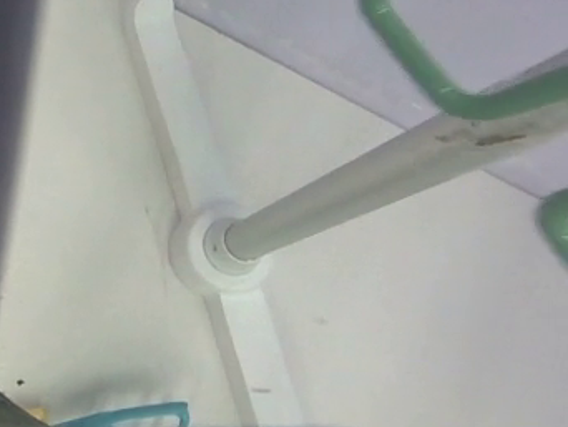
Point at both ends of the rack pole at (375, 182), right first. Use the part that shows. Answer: (566, 102) and (225, 246)
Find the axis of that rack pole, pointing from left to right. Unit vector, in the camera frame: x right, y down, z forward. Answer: x=0.43, y=-0.22, z=-0.88
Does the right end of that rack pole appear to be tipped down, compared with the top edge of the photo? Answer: No
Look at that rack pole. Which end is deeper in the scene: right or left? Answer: Left
